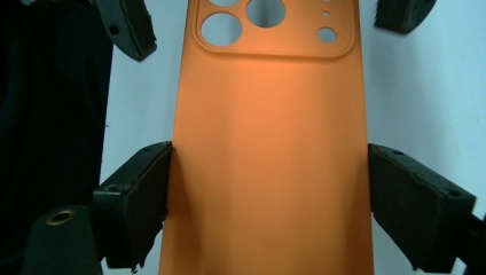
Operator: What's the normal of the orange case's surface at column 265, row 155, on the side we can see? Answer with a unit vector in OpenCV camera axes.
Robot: [-0.02, -0.19, -0.98]
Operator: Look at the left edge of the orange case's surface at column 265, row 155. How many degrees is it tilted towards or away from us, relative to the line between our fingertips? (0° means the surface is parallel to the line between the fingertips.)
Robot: 1° away from us.
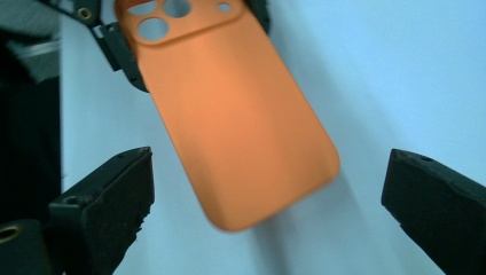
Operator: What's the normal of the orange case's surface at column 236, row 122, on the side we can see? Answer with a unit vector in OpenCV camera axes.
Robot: [0.08, -0.31, -0.95]
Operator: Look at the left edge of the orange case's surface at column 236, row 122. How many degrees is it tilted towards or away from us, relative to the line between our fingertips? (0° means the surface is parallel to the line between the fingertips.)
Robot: 4° towards us.
